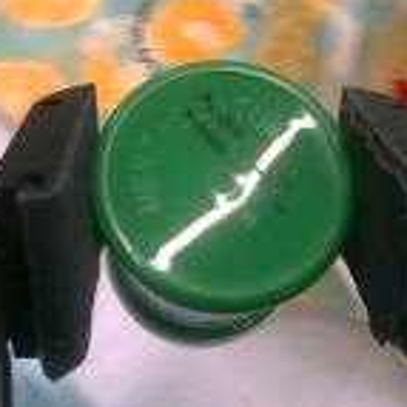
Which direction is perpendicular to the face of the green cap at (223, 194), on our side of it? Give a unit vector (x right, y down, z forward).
[0.09, -0.35, -0.93]

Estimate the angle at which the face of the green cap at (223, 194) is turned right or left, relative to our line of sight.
7° right

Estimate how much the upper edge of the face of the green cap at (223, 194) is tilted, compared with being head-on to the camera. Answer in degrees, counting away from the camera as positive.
21

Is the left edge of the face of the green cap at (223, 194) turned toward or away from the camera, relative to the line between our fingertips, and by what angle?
3° toward

